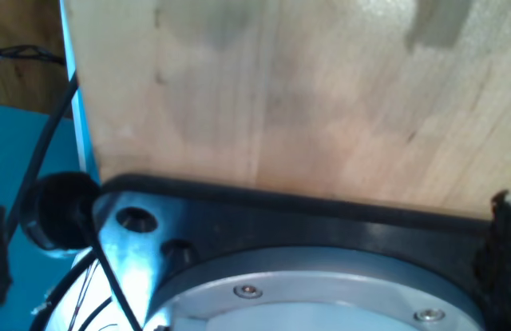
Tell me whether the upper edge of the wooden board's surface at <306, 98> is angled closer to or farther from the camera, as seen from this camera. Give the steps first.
Normal (right, down, forward): (-0.08, 0.70, -0.71)
Result: closer to the camera

